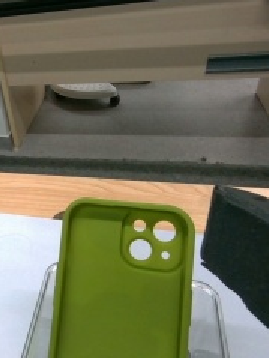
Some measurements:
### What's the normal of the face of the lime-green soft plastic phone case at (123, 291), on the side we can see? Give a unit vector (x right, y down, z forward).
[0.05, -0.21, -0.98]

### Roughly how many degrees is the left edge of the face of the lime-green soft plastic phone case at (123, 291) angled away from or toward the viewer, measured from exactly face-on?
1 degree toward the viewer

